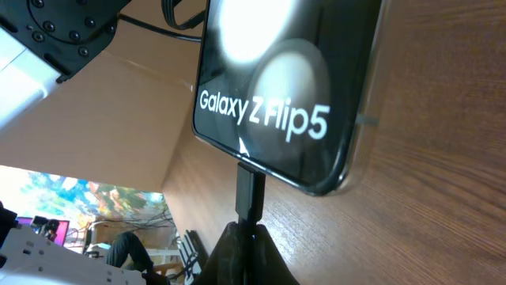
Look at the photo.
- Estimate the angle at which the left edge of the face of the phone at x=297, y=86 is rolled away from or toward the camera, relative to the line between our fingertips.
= away by 50 deg
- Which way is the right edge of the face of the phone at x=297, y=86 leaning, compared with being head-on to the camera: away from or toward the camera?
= toward
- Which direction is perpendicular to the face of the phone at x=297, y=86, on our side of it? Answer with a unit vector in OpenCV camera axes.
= x=-0.76, y=-0.06, z=-0.64
